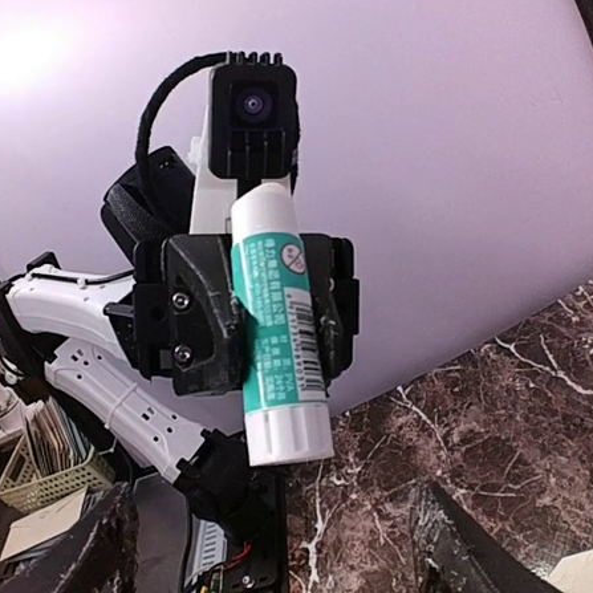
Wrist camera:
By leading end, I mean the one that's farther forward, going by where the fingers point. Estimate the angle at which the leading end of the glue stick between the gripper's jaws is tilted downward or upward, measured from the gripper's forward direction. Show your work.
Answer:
Ends: upper (262, 184); lower (294, 462)
Axis, lower to upper (right, down, forward): [-0.12, -0.96, 0.24]
Fingers: [-0.04, -0.47, 0.88]
Result: 48 degrees up
